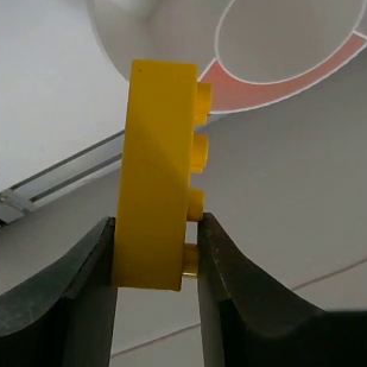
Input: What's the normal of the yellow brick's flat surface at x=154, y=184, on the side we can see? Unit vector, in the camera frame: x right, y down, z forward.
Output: (0.05, -0.05, -1.00)
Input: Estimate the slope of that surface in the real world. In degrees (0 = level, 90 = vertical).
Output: 60 deg.
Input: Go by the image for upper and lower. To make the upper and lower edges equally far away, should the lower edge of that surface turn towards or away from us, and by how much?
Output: Turn it away from us by 3 deg.
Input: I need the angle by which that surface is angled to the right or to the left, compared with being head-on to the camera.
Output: 0 deg.
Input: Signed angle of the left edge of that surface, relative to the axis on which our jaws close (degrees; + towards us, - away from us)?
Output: 2
